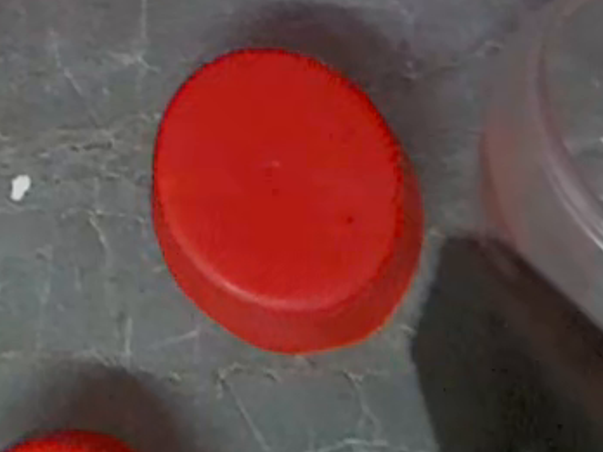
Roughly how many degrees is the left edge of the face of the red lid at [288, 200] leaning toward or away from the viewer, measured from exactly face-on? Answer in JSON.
{"direction": "away", "degrees": 1}
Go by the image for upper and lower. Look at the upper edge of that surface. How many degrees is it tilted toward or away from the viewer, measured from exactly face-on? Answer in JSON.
{"direction": "away", "degrees": 11}
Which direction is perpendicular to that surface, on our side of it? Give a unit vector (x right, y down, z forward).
x=-0.01, y=-0.18, z=-0.98
